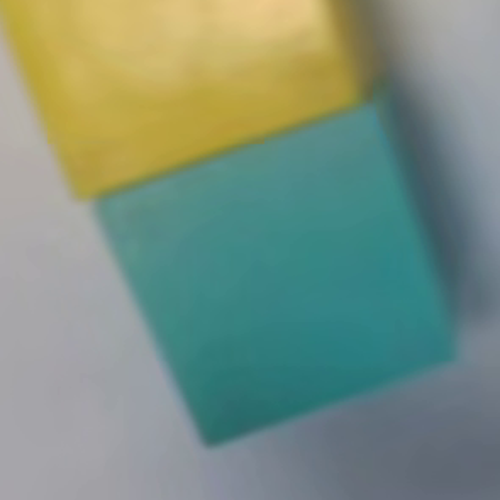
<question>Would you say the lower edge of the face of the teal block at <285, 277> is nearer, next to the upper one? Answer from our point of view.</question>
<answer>no</answer>
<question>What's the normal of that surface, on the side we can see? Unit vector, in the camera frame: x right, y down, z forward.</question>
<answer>[-0.11, 0.23, -0.97]</answer>
